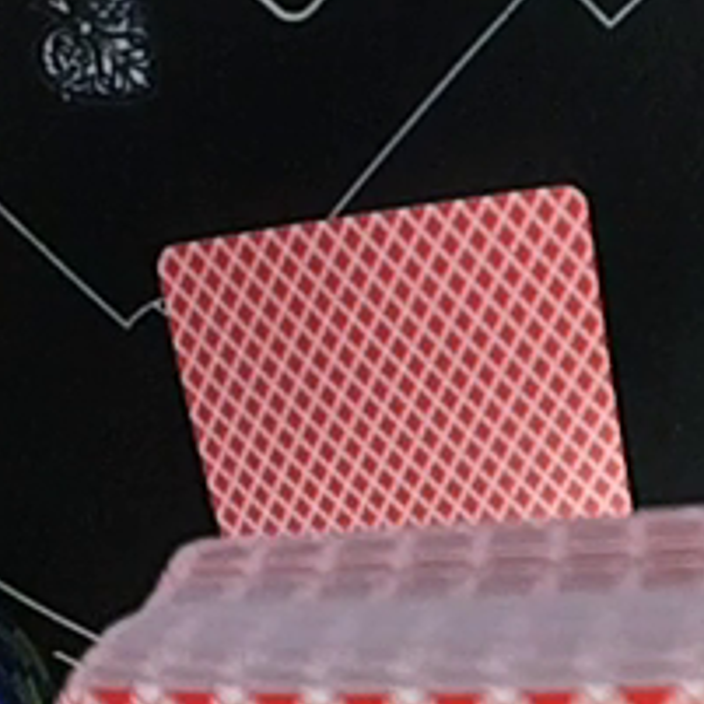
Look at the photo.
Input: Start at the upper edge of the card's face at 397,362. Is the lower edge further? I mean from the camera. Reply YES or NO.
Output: YES
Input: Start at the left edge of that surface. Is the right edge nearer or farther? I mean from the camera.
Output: nearer
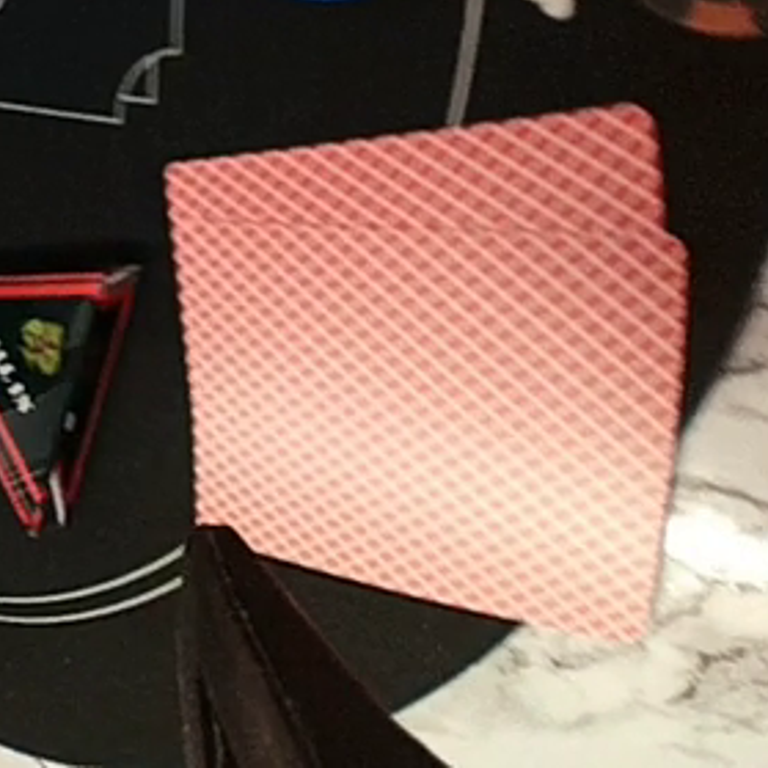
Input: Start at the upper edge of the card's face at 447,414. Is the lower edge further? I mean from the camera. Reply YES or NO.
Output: YES
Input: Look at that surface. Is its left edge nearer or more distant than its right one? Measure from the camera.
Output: more distant
